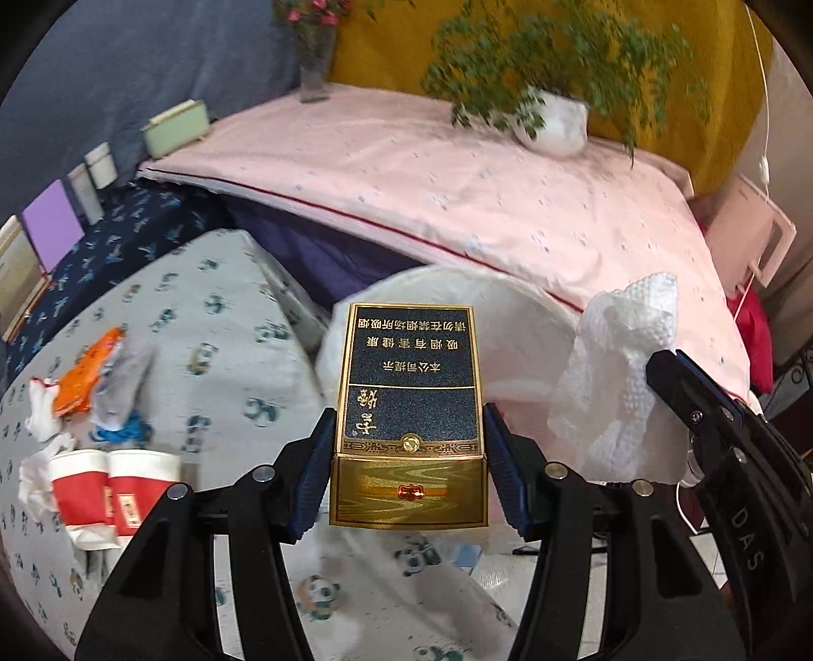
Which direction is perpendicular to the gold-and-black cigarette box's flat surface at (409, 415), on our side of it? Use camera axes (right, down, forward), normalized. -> x=0.01, y=-0.50, z=-0.86
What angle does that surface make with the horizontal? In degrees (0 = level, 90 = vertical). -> 5 deg
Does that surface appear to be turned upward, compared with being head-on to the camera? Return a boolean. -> true
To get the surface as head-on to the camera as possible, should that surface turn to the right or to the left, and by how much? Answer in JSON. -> {"turn": "left", "degrees": 1}
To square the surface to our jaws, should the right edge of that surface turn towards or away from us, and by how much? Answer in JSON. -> {"turn": "none", "degrees": 0}
